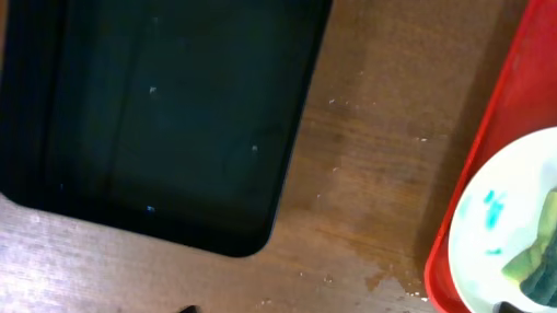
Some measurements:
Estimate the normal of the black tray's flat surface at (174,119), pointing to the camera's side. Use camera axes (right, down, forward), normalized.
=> x=-0.10, y=0.08, z=-0.99
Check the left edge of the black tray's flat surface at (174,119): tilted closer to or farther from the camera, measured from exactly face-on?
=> Farther from the camera.
